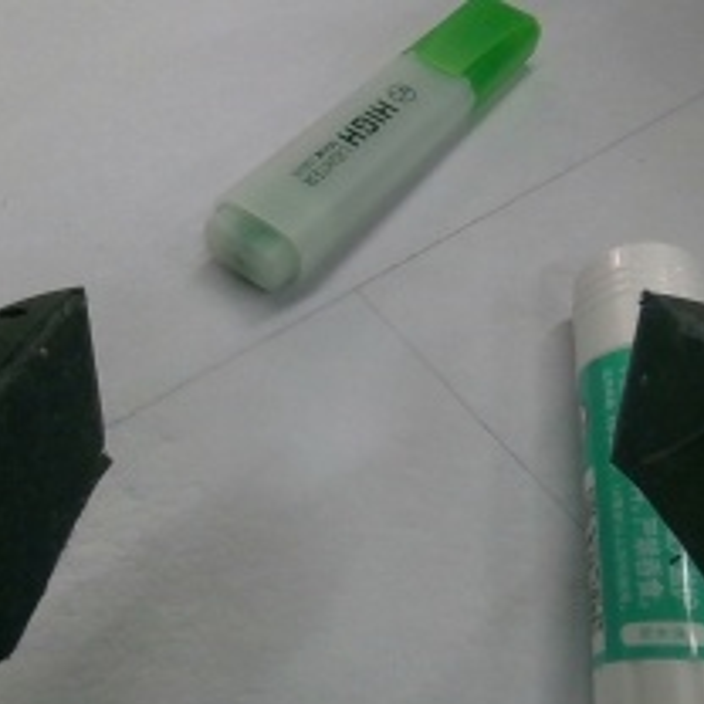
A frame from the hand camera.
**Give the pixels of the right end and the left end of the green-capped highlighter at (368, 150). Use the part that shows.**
(526, 8) and (229, 276)

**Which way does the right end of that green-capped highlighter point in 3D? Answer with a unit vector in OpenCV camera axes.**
[0.57, -0.63, 0.54]

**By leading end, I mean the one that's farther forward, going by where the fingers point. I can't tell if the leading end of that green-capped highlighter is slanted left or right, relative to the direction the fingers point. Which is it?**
Right.

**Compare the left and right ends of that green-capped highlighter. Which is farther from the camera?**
Right.

